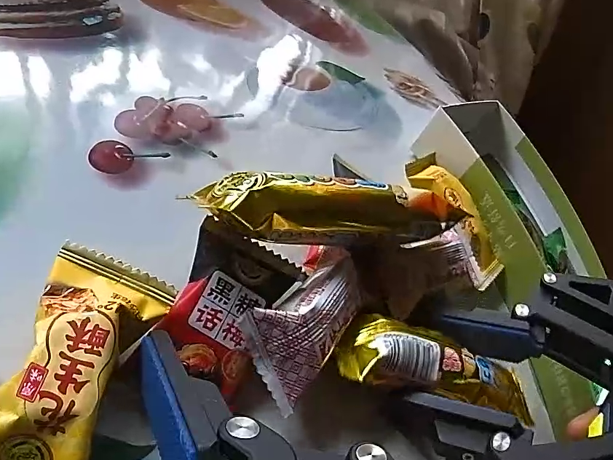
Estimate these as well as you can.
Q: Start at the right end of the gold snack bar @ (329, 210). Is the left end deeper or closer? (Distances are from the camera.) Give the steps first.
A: Ends: left (189, 203); right (465, 219)
Axis, right to left (right, down, forward): x=-0.84, y=-0.02, z=-0.55
Result: Closer.
